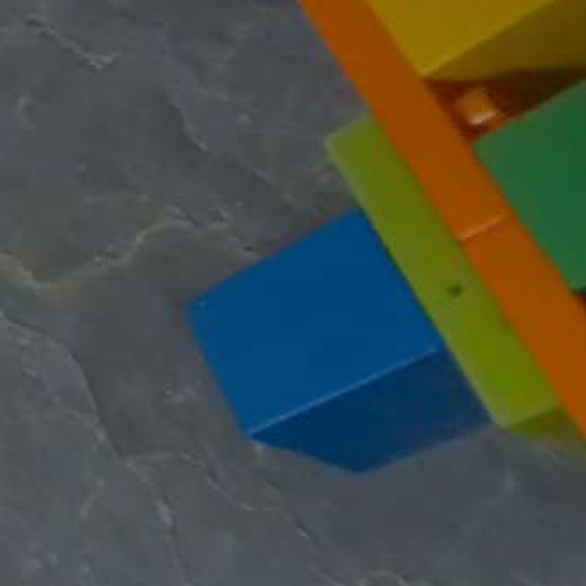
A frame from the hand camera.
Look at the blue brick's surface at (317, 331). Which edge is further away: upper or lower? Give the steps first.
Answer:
Normal (right, down, forward): x=-0.51, y=-0.27, z=-0.82
Result: Upper
